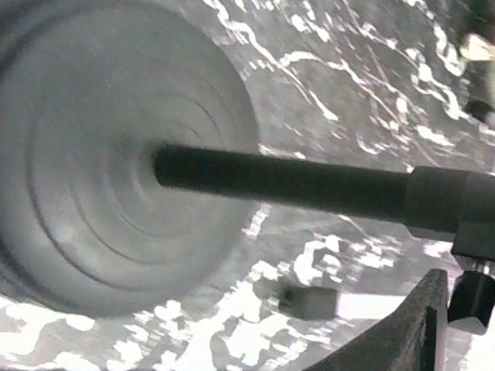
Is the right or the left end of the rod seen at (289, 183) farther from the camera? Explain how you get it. Ends: left (153, 162); right (406, 201)
Axis, right to left (right, down, forward): (-0.77, -0.12, 0.63)
Result: Left.
